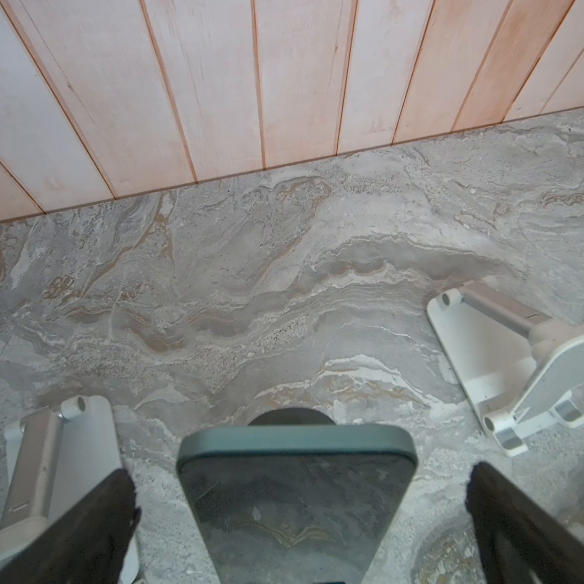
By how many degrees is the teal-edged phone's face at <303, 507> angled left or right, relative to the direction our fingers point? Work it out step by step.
Normal (right, down, forward): [0.02, 0.61, -0.79]
Fingers: [0.01, -0.45, 0.89]
Result: 2 deg right.
